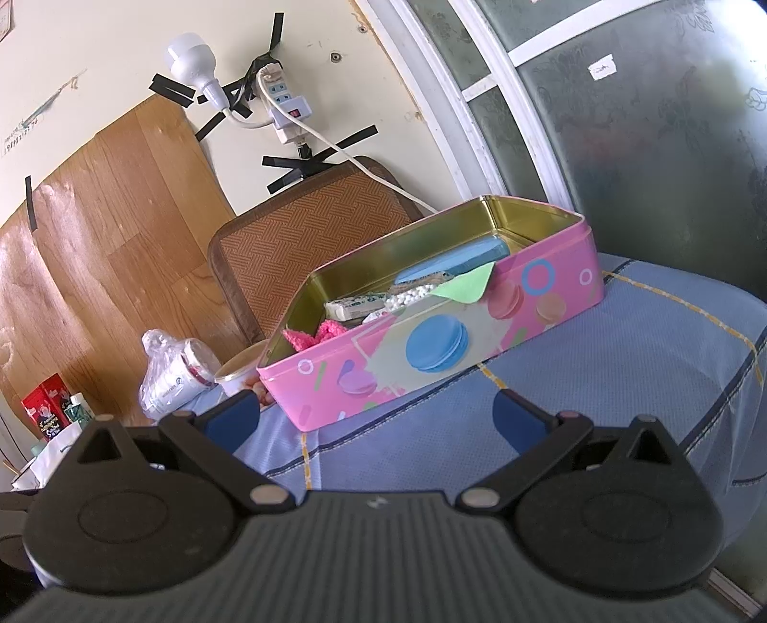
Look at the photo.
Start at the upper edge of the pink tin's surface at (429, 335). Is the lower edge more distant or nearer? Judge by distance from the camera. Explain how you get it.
Normal (right, down, forward): [0.02, 0.36, -0.93]
Result: more distant
